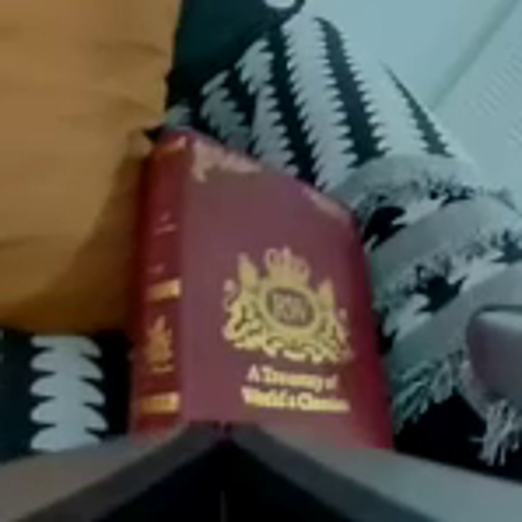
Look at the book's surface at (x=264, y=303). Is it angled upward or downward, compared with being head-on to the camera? up
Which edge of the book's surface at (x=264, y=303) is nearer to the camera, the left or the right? left
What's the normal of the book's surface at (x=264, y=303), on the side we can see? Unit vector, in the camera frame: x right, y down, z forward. (0.64, -0.32, -0.70)
